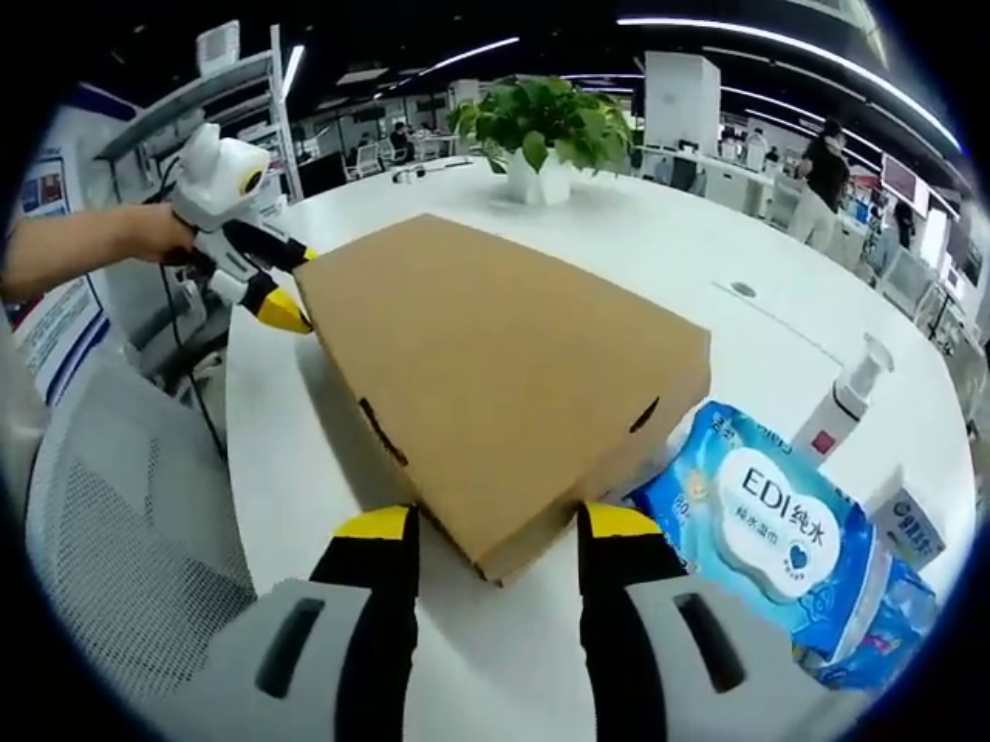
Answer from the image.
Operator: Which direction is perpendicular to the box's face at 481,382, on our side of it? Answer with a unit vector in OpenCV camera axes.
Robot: (-0.09, -0.70, -0.71)
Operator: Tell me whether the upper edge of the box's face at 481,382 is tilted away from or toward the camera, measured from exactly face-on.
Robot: away
